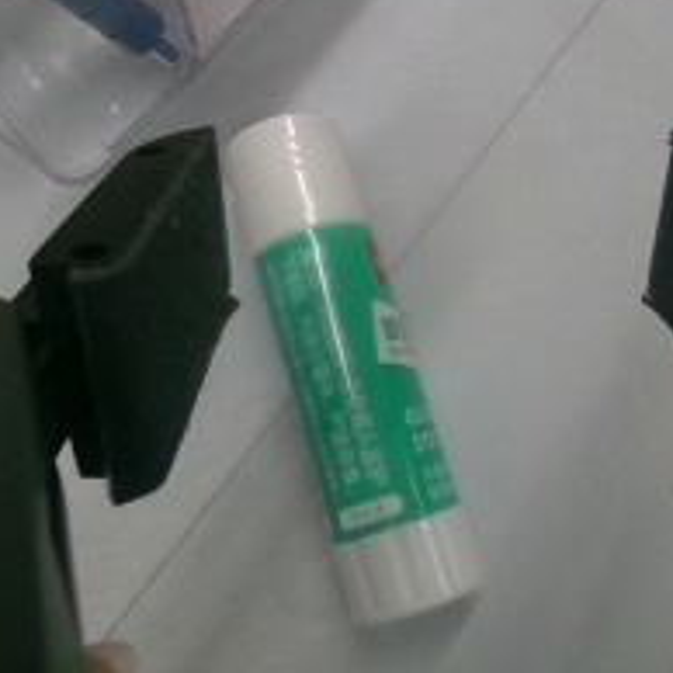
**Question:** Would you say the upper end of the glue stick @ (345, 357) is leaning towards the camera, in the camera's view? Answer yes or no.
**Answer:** No

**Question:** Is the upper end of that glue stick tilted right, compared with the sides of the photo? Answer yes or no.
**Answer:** No

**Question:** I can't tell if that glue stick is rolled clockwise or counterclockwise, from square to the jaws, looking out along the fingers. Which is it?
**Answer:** Counterclockwise

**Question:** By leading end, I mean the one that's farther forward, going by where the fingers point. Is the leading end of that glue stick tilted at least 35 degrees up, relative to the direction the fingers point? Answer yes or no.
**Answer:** Yes

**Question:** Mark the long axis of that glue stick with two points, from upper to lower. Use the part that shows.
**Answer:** (274, 118) and (422, 612)

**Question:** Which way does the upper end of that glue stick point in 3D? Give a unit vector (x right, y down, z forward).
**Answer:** [-0.28, -0.94, 0.20]

